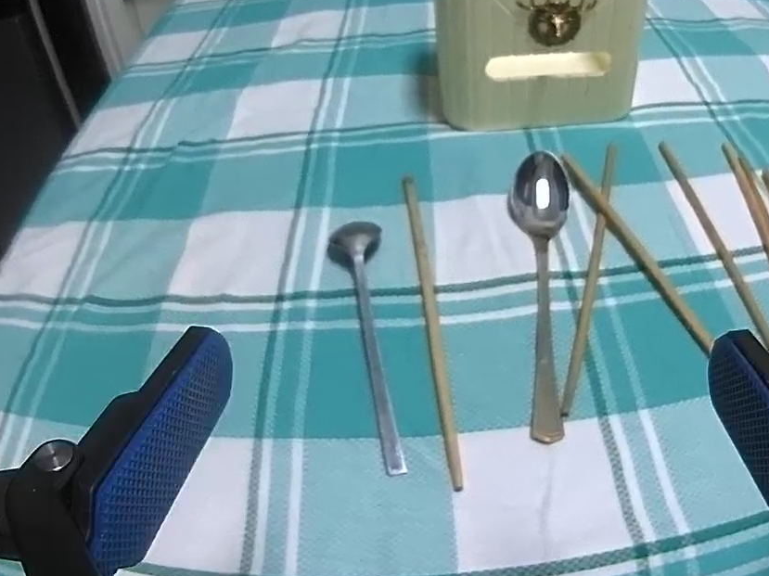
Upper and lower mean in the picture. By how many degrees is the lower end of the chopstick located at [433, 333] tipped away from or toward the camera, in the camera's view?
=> Toward by 39°
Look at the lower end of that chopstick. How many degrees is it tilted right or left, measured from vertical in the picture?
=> Right by 9°
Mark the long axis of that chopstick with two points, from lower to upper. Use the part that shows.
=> [460, 490] and [410, 175]
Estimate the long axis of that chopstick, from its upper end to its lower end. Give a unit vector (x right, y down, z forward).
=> x=0.06, y=0.76, z=-0.65
